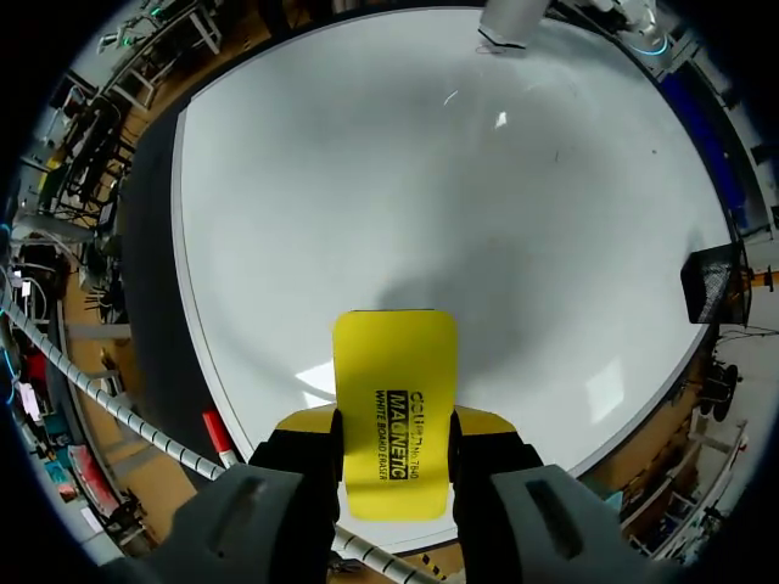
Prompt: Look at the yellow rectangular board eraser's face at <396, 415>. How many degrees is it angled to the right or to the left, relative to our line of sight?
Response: 1 degree to the right.

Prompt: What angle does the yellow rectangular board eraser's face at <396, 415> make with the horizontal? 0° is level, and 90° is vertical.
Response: 5 degrees.

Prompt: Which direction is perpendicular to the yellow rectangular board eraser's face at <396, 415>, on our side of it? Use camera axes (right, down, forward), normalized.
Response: [0.00, -0.15, -0.99]

